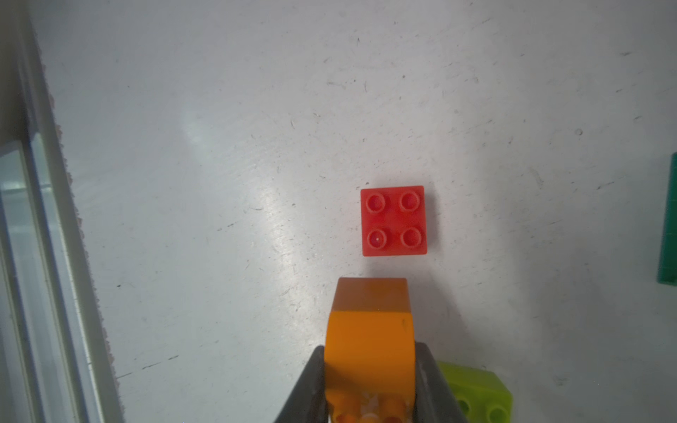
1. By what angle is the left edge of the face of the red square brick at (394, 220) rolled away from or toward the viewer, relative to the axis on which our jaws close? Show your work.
Normal (right, down, forward): (-0.15, -0.09, -0.99)
Line between the fingertips: (1.00, 0.01, -0.07)
Result: Away by 5 degrees
